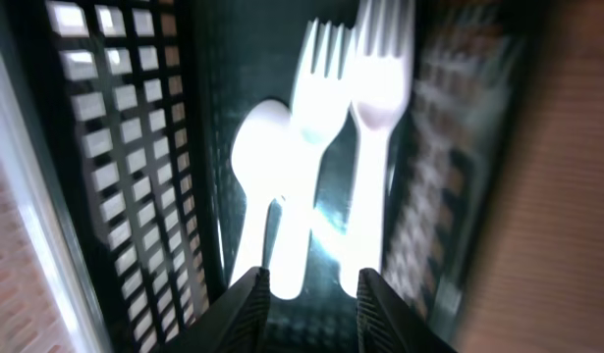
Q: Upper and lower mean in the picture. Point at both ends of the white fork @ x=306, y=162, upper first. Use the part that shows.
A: x=331, y=22 and x=282, y=298
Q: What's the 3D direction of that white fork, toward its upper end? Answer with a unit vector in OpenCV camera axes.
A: [0.15, -0.88, -0.45]
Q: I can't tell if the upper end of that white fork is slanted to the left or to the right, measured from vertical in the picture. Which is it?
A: right
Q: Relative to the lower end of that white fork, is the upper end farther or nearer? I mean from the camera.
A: nearer
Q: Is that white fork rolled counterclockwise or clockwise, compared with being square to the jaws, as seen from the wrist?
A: CW
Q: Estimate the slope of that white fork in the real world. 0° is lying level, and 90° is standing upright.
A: 3°
